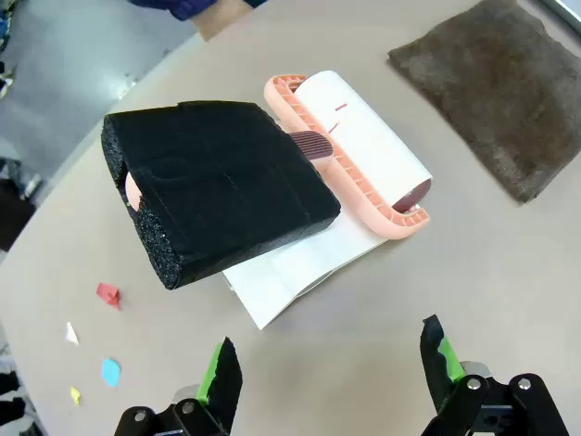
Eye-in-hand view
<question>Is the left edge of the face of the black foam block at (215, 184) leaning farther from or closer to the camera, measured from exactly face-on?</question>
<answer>Closer</answer>
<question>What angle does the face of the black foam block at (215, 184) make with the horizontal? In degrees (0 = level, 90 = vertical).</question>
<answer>46 deg</answer>
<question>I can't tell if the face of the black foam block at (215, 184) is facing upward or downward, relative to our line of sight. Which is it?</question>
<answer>Up</answer>
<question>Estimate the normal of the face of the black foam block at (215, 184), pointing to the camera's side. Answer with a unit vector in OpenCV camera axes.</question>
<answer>x=0.47, y=-0.50, z=-0.72</answer>
